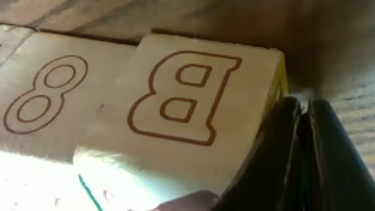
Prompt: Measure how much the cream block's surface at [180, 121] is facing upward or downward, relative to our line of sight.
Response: 30° upward

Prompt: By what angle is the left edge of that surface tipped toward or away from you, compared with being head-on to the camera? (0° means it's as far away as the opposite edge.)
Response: 16° away from me

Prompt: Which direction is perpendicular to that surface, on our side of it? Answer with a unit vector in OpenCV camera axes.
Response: x=-0.23, y=-0.50, z=-0.83

